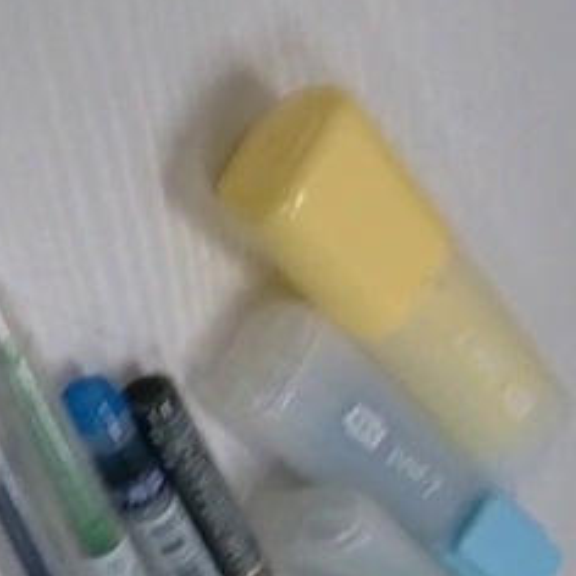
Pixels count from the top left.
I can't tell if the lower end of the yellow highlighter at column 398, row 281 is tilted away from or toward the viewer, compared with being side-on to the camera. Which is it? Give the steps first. Ends: lower column 545, row 453; upper column 259, row 119
Axis, upper to lower (right, down, forward): x=0.46, y=0.50, z=0.73
Result: Away from the viewer
